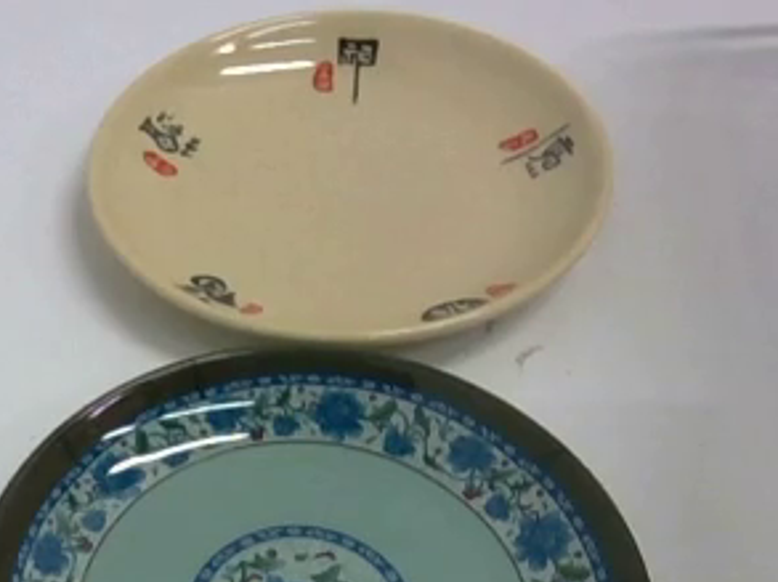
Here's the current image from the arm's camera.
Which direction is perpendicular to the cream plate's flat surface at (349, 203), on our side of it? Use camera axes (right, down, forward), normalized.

(0.12, -0.75, -0.65)

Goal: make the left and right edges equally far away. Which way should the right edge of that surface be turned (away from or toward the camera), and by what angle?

Turn it 8° toward the camera

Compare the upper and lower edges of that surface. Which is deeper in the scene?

The upper edge

